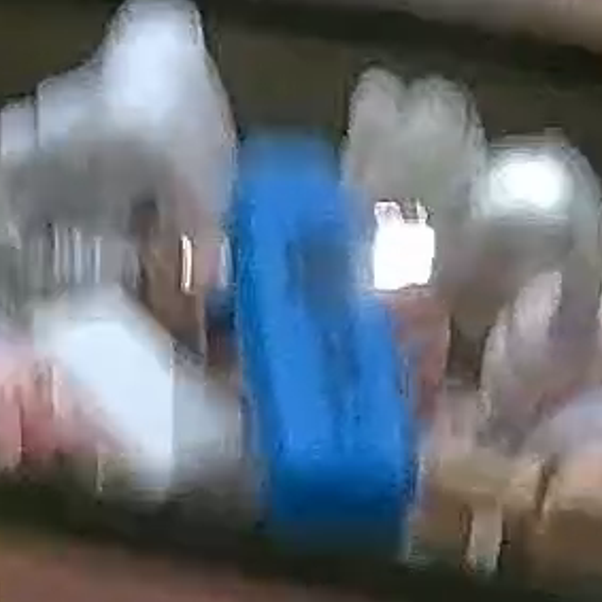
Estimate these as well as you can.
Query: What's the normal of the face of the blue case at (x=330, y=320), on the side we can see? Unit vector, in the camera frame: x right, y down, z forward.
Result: [0.09, -0.85, -0.51]
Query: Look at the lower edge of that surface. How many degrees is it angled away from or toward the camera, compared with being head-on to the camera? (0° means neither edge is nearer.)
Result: toward the camera by 58 degrees
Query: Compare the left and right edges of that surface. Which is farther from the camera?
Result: the right edge
